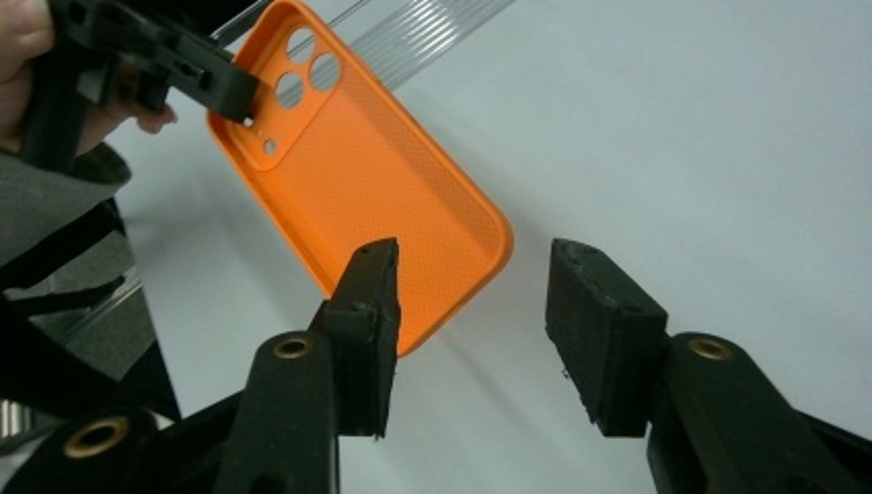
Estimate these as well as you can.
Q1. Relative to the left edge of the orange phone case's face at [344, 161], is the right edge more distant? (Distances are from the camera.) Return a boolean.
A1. false

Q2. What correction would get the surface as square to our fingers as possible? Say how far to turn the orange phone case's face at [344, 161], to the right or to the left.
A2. turn it 24° right

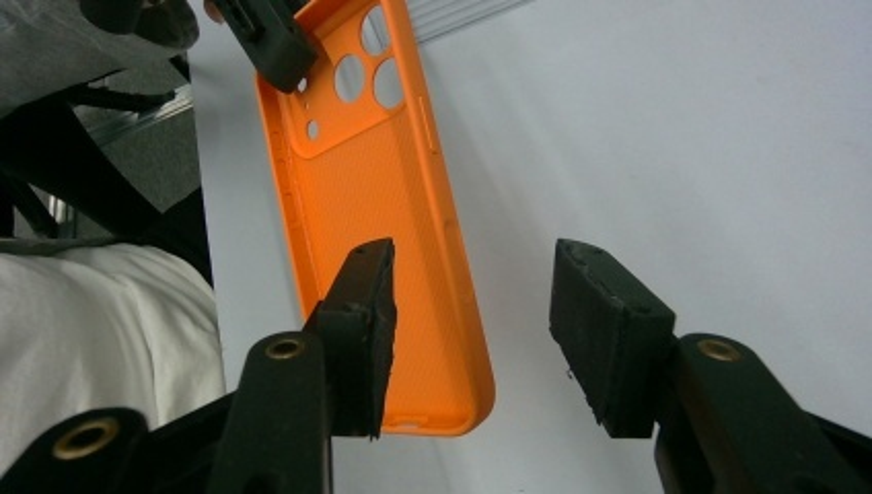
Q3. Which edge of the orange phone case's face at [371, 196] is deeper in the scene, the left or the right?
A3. left

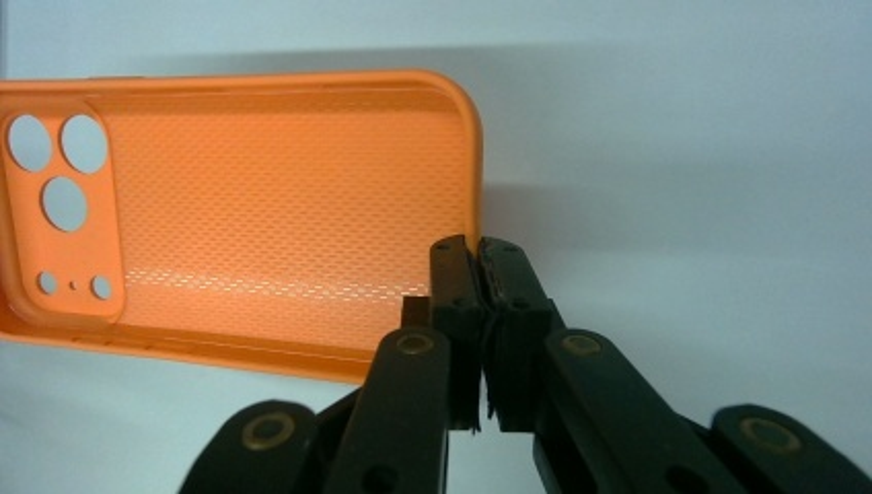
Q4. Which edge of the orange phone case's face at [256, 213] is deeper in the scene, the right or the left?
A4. left

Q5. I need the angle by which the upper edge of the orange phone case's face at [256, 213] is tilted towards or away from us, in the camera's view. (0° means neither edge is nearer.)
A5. 6° towards

